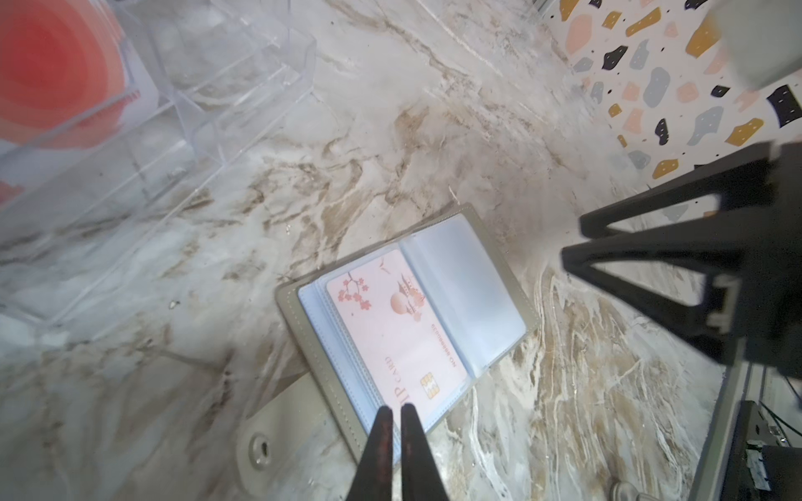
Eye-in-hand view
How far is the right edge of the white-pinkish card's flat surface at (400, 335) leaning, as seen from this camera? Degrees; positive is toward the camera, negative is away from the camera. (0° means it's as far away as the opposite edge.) -29
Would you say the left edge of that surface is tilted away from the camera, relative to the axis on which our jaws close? no
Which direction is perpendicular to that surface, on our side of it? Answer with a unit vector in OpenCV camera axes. x=0.48, y=-0.41, z=-0.78
